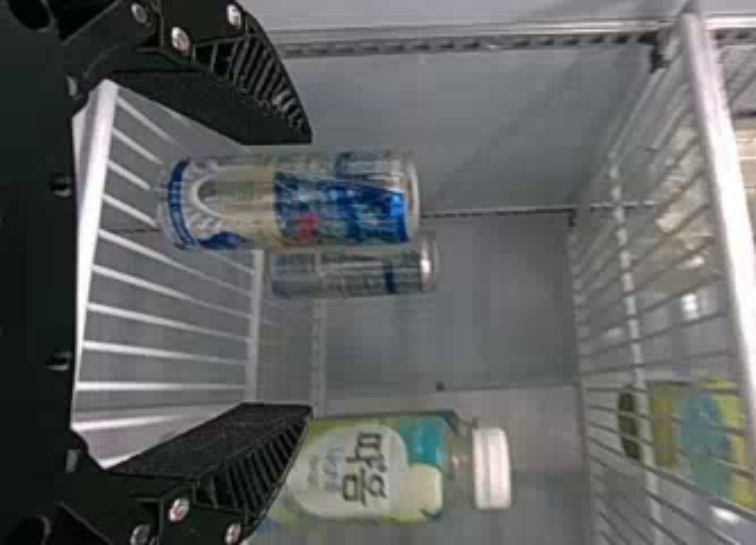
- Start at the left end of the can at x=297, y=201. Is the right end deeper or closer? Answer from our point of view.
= closer
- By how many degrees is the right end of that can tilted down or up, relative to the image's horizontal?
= 3° up
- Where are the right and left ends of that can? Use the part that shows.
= x=417, y=196 and x=156, y=208
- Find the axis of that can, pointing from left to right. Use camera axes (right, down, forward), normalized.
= [0.99, -0.05, -0.16]
